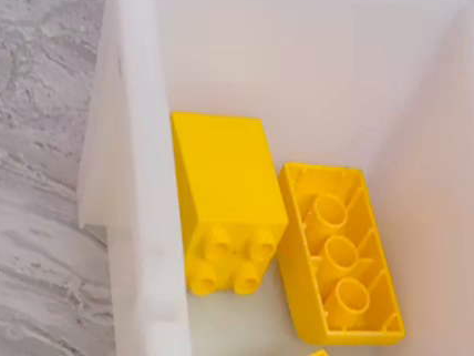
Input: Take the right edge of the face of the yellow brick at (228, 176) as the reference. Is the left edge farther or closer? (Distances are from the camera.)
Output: closer
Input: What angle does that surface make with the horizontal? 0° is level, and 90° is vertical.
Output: 2°
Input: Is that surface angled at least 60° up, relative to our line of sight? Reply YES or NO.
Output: NO
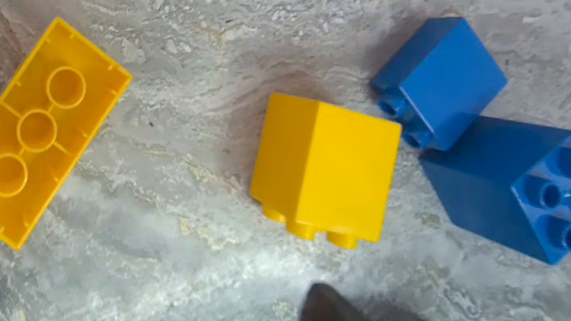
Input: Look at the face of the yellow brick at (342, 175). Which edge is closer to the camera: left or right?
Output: left
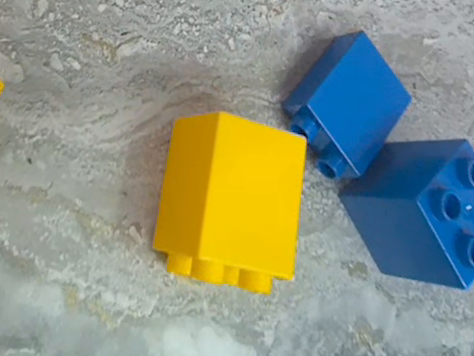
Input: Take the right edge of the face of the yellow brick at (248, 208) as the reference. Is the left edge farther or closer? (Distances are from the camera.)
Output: closer
